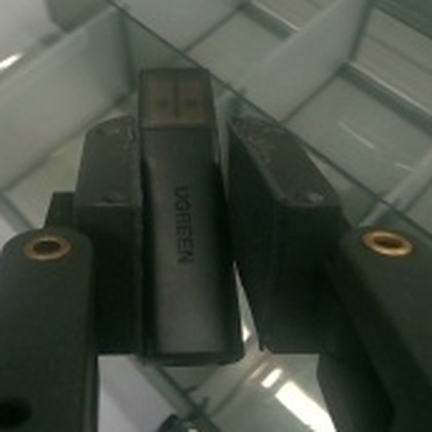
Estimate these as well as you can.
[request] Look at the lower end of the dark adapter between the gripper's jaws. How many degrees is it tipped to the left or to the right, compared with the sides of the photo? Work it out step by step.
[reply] Ends: lower (x=191, y=364); upper (x=176, y=69)
Result: Right by 3 degrees.
